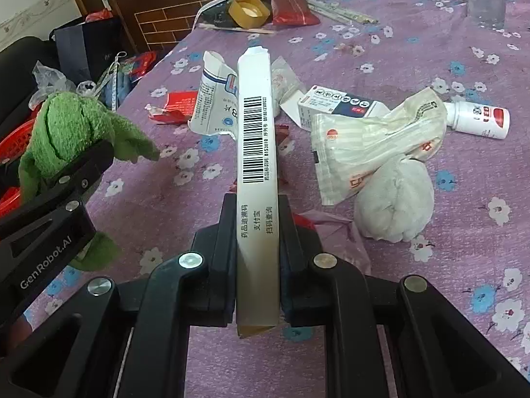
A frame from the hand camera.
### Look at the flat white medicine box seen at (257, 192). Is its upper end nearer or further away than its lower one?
Further away.

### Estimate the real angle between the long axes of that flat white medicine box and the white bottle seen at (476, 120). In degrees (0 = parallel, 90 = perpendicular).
61 deg.

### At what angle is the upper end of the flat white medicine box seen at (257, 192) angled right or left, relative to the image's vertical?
Left by 1 deg.

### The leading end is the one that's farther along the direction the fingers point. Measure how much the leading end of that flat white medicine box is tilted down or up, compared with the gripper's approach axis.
Up by 41 deg.

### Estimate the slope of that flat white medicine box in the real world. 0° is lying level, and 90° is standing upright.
16 deg.

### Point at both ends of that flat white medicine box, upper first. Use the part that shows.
(255, 46) and (259, 337)

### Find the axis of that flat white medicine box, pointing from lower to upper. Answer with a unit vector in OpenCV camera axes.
(-0.02, -0.94, 0.33)

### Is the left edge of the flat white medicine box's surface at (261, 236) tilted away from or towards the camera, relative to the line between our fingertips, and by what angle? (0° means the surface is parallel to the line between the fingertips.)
Away from the camera by 6 deg.

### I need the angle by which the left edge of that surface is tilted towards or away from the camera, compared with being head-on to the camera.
Away from the camera by 4 deg.

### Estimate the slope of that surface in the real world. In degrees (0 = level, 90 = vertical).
18 deg.

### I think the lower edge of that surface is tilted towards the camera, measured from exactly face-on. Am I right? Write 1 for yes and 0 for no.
1

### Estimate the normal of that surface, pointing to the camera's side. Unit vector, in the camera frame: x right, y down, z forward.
(-0.06, -0.33, -0.94)

